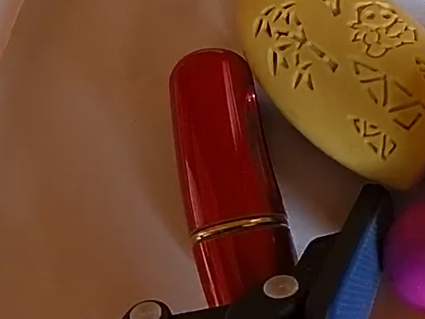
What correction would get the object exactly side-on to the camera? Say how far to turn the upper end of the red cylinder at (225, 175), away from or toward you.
turn it 16 deg toward me
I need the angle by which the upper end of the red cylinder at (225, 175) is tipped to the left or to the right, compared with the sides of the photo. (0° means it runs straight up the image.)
12 deg to the left
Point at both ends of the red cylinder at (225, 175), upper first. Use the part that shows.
(205, 49) and (257, 297)
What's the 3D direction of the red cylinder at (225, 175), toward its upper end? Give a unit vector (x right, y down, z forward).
x=-0.16, y=-0.94, z=0.30
